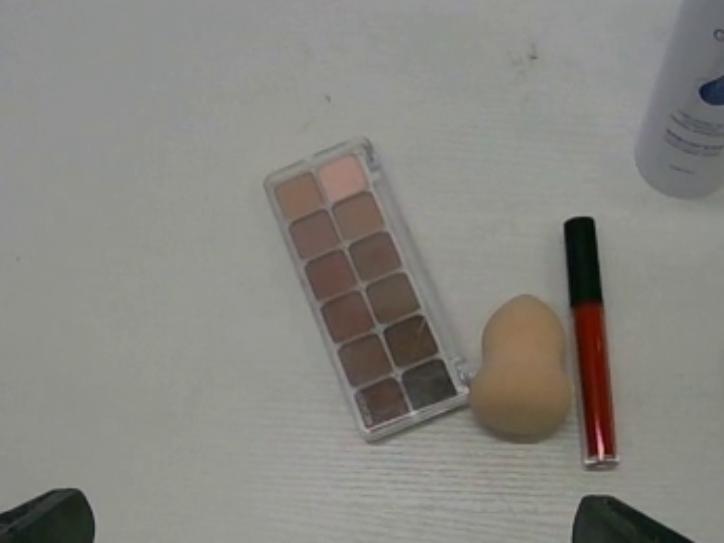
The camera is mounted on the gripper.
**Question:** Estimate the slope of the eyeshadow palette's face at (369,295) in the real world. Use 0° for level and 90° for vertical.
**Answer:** 0 degrees

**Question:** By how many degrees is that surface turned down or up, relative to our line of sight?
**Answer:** Up by 21 degrees

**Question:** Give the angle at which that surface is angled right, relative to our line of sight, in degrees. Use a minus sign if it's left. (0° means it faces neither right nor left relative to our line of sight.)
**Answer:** -9

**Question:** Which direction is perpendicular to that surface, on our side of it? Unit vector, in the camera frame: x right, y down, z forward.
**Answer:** (-0.16, -0.37, -0.91)

